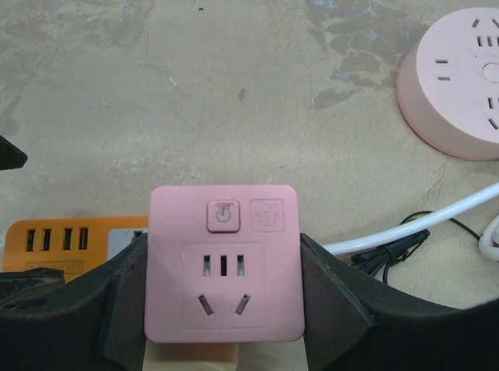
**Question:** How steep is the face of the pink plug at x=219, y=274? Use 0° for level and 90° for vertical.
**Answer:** 4 degrees

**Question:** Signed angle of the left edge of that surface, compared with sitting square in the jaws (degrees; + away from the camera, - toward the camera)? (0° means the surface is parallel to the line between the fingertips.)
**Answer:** 1

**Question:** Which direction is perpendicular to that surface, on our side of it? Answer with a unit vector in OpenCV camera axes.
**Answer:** [0.04, -0.23, -0.97]

